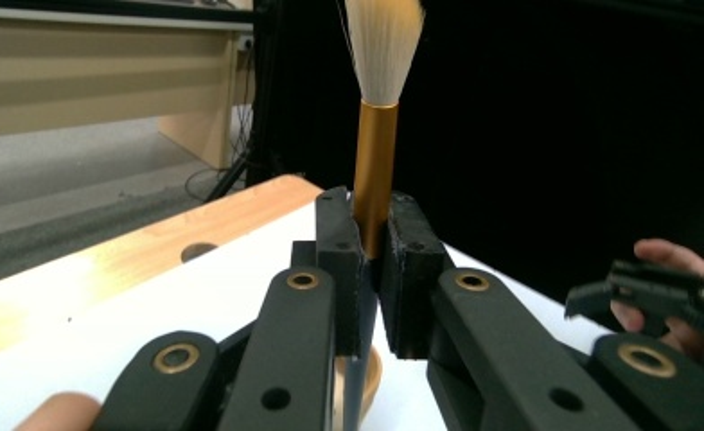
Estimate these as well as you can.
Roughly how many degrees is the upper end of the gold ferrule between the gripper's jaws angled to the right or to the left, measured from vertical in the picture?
4° to the right.
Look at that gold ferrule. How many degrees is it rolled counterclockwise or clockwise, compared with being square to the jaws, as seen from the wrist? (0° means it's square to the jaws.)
1° clockwise.
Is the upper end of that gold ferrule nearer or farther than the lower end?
Nearer.
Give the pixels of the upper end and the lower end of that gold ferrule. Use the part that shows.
(379, 102) and (369, 257)
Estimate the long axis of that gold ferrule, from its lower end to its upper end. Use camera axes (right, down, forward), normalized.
[0.04, -0.93, -0.36]
